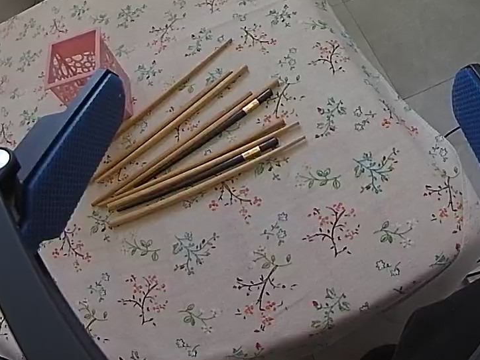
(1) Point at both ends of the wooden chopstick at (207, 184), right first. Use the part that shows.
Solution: (305, 136) and (107, 222)
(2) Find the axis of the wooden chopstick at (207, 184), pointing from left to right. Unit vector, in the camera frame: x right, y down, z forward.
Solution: (0.89, -0.45, -0.04)
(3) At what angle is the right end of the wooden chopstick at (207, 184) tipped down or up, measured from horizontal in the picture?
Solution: 23° up.
